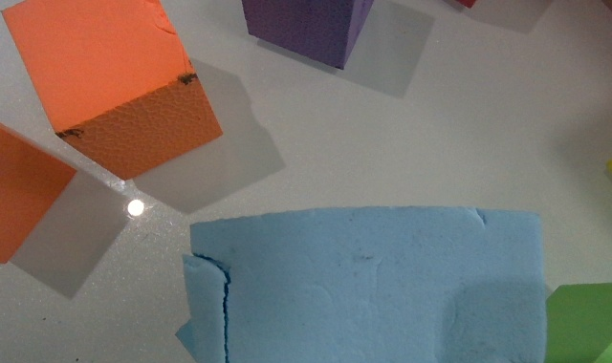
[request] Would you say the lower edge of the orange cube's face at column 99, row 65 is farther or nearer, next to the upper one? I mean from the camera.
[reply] nearer
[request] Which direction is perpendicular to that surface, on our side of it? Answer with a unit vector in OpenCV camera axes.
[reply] (0.02, -0.30, -0.95)
